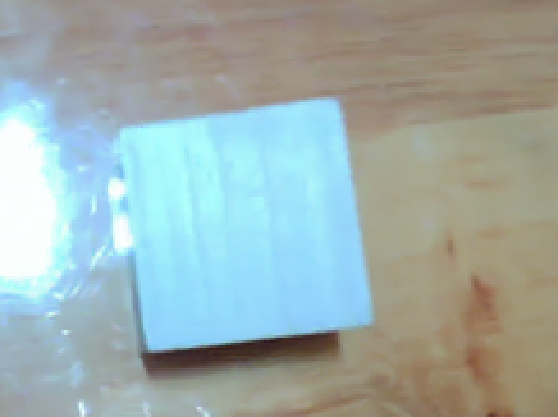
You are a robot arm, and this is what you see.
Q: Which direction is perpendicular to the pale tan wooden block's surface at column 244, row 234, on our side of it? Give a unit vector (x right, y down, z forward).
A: [0.16, -0.14, -0.98]
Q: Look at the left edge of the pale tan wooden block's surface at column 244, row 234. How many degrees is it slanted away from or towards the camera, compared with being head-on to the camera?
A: towards the camera by 7°
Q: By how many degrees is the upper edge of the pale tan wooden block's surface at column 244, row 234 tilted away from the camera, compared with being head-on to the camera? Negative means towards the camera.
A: 7
